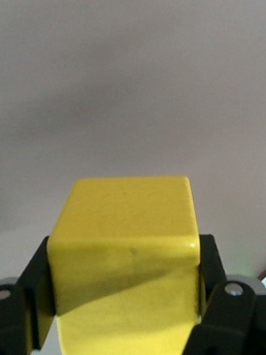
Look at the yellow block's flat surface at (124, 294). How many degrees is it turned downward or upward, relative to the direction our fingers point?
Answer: 7 degrees downward
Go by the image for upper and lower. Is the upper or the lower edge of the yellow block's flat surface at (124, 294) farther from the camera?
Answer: the lower edge
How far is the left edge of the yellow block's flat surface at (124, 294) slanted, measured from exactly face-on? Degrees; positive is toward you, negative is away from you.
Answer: -6
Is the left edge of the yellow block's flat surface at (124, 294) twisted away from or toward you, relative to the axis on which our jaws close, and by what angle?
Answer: 1 degree away from me
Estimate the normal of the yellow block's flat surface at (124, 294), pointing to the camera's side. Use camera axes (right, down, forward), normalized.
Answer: [-0.06, 0.39, -0.92]
